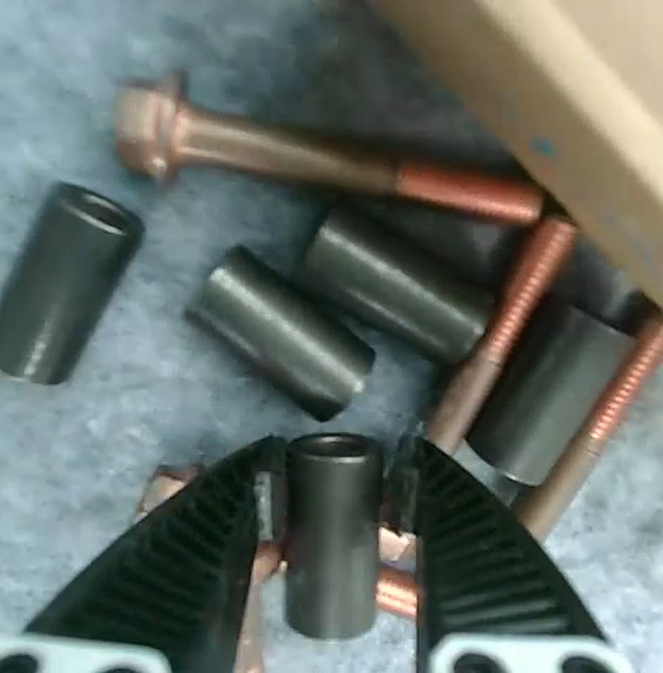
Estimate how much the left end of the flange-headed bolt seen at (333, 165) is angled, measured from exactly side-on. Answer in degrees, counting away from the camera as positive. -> -10
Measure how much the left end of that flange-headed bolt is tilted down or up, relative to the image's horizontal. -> 11 degrees up.
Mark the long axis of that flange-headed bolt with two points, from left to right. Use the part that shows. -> (115, 123) and (543, 205)
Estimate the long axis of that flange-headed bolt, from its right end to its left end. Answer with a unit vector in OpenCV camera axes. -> [-0.97, -0.13, -0.19]
